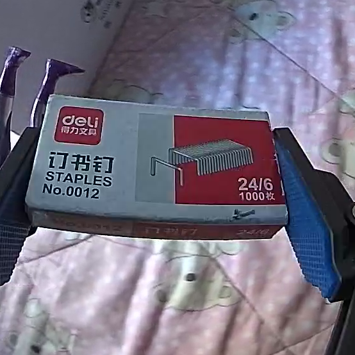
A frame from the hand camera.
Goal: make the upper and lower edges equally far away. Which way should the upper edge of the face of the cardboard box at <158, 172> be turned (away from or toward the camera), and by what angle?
turn it toward the camera by 28°

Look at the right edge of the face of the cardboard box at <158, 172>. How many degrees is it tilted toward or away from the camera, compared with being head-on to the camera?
away by 6°

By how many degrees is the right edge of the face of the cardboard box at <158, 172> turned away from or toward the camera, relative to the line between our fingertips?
away by 5°

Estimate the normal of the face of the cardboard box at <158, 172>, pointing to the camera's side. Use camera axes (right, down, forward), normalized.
x=0.13, y=-0.46, z=-0.88

